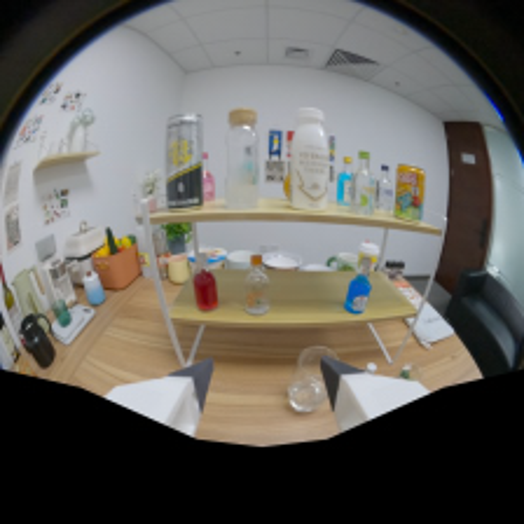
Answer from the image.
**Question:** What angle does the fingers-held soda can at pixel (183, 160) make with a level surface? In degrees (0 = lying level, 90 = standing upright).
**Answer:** 88°

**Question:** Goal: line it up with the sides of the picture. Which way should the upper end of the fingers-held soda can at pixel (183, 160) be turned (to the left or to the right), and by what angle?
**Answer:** turn it right by 2°

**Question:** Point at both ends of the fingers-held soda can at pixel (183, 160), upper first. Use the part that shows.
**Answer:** (184, 114) and (186, 208)

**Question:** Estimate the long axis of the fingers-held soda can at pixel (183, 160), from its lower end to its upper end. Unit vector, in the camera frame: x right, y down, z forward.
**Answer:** [0.00, -0.91, -0.42]

